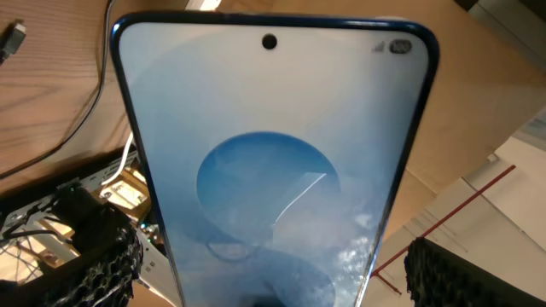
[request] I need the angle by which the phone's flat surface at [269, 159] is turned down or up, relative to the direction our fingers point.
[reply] down by 5 degrees
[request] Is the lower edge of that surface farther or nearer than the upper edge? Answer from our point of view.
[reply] farther
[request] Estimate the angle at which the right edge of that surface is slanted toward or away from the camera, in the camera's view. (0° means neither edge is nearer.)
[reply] toward by 5 degrees
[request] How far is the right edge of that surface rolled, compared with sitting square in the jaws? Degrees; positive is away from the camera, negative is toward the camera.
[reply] -3
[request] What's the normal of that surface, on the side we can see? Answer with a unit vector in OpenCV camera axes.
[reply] [-0.06, 0.52, -0.85]
